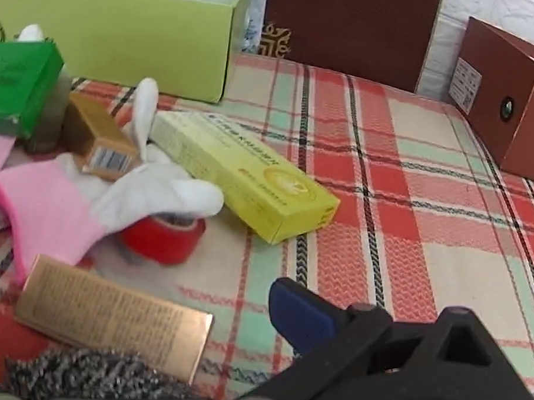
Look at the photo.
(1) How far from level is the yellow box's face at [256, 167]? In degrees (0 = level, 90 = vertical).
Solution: 16°
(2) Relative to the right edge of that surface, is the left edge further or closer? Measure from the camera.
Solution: closer
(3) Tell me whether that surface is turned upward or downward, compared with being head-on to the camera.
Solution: upward
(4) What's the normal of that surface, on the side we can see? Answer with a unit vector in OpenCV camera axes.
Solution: (0.41, -0.81, -0.42)
